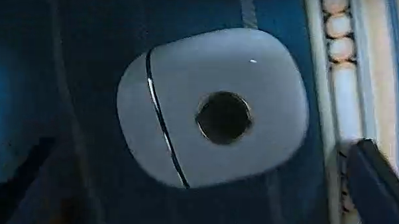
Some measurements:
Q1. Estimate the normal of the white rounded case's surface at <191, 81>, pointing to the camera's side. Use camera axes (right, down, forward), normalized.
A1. x=-0.15, y=0.28, z=-0.95

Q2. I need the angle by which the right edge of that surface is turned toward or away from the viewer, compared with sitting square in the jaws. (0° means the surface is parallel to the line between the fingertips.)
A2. 8 deg toward

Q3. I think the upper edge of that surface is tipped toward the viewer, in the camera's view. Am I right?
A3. Yes

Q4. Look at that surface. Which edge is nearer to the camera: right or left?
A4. Right

